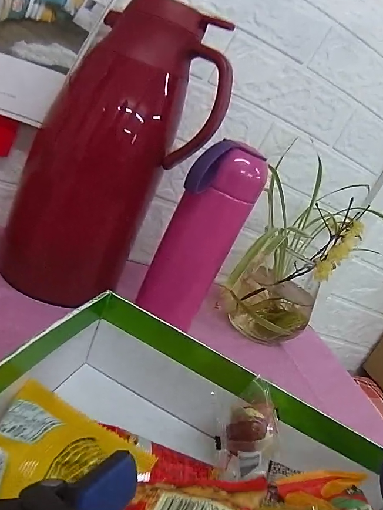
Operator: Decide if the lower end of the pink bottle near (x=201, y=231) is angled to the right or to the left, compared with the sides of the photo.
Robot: left
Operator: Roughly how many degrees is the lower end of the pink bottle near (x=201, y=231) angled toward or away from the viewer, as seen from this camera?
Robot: away by 18 deg
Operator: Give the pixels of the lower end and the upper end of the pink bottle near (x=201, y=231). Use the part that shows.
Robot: (x=160, y=320) and (x=245, y=144)
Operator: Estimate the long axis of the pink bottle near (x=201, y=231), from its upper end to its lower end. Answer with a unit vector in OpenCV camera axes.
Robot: [-0.39, 0.85, 0.36]
